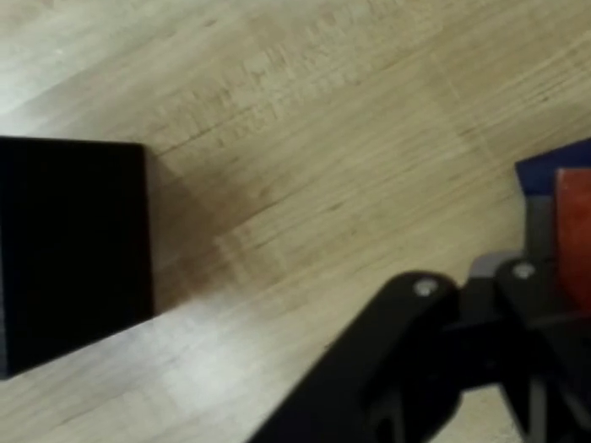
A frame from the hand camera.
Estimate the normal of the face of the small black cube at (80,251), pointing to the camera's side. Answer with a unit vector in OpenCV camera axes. (0.94, -0.06, -0.33)
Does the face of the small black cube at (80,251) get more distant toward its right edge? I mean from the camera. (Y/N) Y
